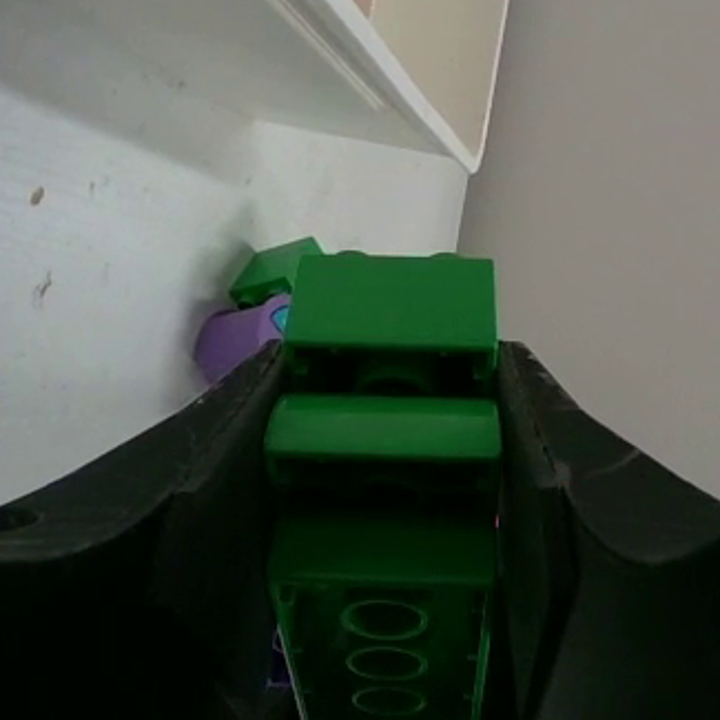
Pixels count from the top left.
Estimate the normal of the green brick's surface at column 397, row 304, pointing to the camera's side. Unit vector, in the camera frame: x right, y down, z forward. [-0.09, -0.63, -0.77]
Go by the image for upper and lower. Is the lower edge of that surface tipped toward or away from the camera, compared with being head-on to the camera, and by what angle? 43° toward.
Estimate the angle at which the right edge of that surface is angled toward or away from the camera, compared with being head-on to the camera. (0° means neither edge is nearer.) 5° toward.
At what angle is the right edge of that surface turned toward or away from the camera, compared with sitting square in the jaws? 1° toward.
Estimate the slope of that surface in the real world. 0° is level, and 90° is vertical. 89°.
